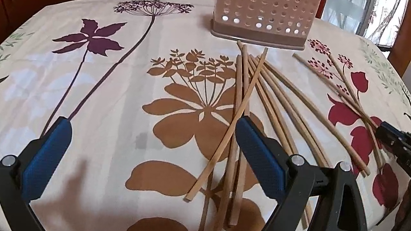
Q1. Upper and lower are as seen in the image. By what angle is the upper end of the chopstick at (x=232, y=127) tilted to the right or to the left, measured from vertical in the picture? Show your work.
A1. Ends: upper (x=266, y=48); lower (x=187, y=201)
Result: 27 degrees right

